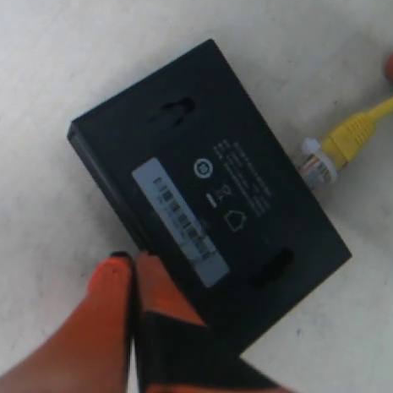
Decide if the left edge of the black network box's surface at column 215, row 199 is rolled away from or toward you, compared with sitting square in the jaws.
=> toward
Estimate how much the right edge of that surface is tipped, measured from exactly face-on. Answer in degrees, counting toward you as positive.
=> -25
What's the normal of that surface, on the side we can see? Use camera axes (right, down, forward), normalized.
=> x=0.39, y=-0.08, z=-0.92
